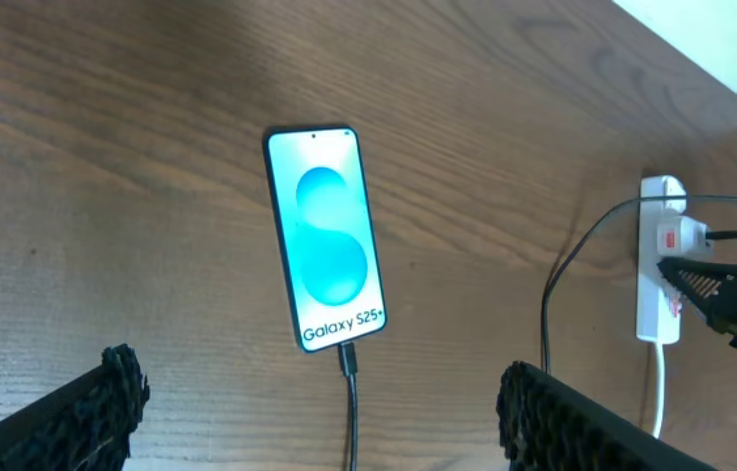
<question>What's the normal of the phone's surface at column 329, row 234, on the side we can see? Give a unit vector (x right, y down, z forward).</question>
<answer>[0.54, -0.04, -0.84]</answer>
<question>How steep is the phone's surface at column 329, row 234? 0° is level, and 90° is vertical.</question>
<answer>2 degrees.</answer>
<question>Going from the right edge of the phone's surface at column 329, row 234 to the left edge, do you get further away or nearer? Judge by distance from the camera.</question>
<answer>Nearer.</answer>
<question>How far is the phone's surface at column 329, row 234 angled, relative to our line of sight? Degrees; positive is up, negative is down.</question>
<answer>3</answer>
